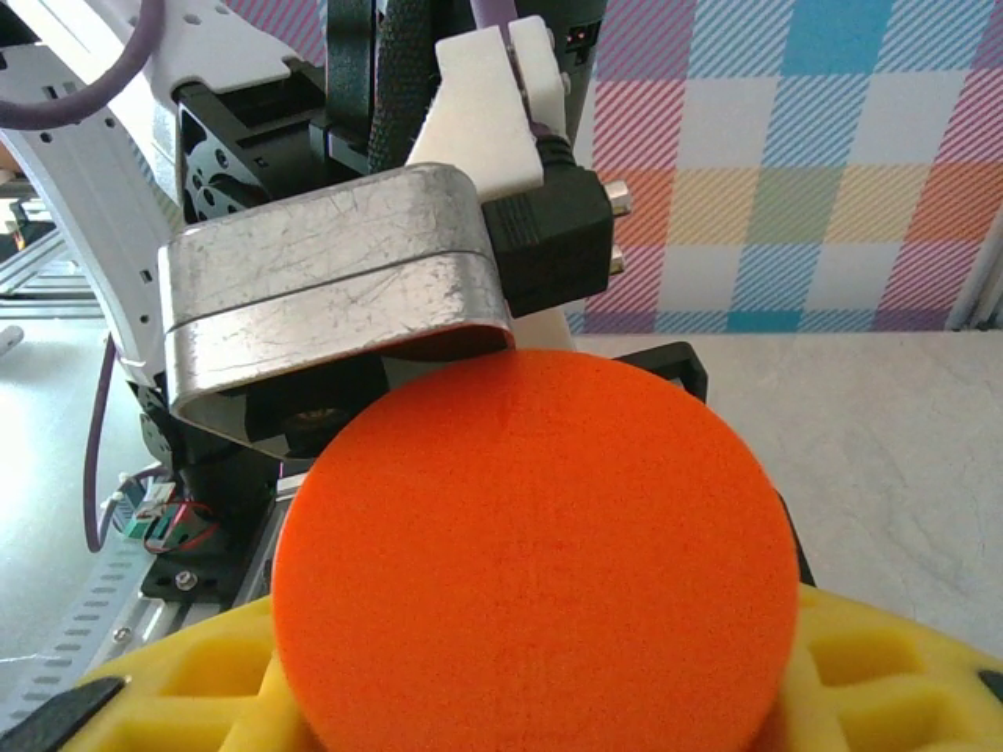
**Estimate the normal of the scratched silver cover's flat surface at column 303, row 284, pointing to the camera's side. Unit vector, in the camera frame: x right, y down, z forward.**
[-0.13, -0.30, -0.95]

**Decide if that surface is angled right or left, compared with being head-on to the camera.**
Left.

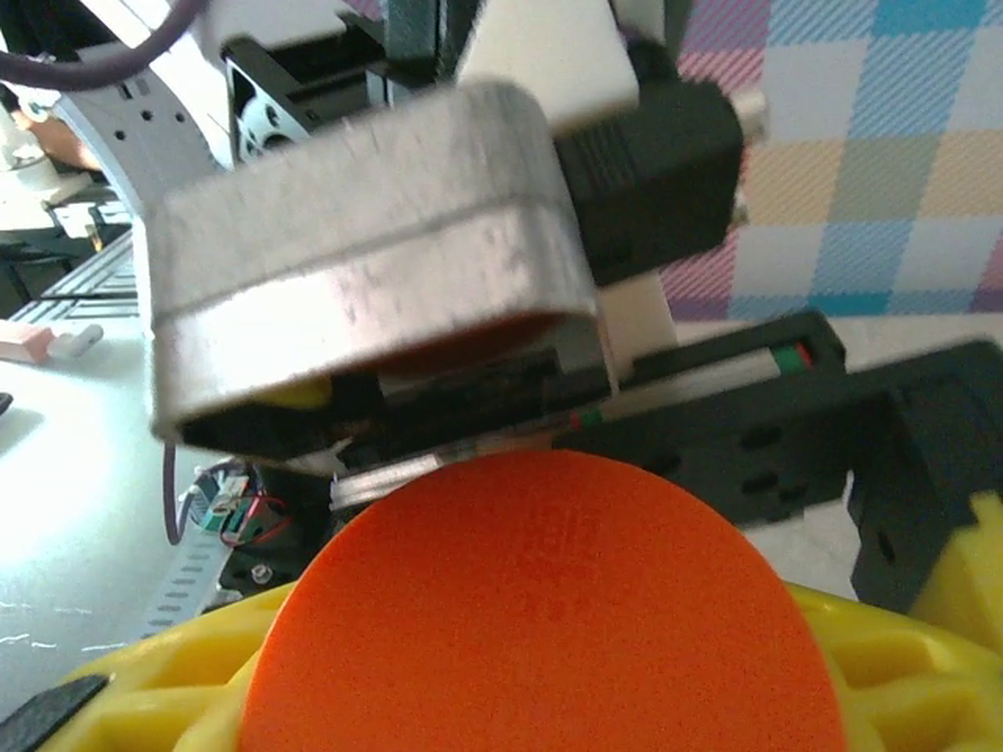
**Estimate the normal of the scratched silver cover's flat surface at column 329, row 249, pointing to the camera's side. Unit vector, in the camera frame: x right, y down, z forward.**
[-0.22, -0.22, -0.95]

